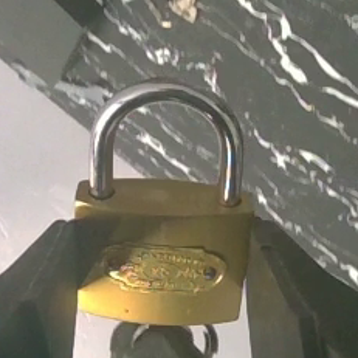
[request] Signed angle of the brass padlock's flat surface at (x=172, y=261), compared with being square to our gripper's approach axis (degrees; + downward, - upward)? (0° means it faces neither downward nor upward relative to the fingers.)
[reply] -27
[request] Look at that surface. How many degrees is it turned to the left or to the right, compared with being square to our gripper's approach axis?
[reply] left by 2°
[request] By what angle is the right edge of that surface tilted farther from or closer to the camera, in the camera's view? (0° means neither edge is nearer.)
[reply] closer by 1°
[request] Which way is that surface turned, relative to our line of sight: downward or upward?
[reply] down
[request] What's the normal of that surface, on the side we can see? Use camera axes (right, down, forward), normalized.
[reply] [-0.01, 0.44, -0.90]
